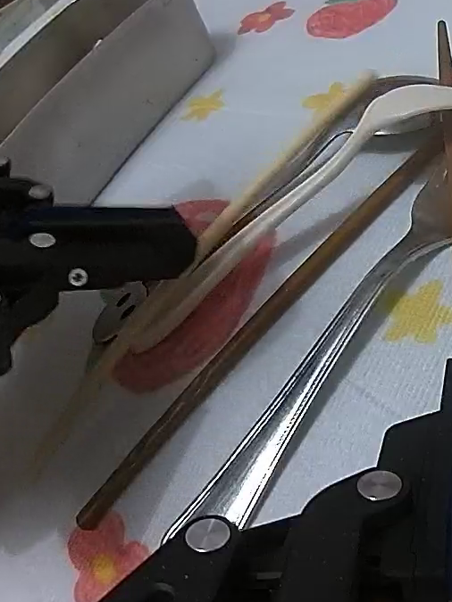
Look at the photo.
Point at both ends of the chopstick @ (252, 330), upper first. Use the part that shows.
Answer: (441, 141) and (81, 528)
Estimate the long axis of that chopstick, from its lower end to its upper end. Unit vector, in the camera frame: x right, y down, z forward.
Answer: [0.71, -0.71, 0.06]
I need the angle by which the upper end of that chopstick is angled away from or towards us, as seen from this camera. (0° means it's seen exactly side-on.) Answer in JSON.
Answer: {"direction": "away", "degrees": 4}
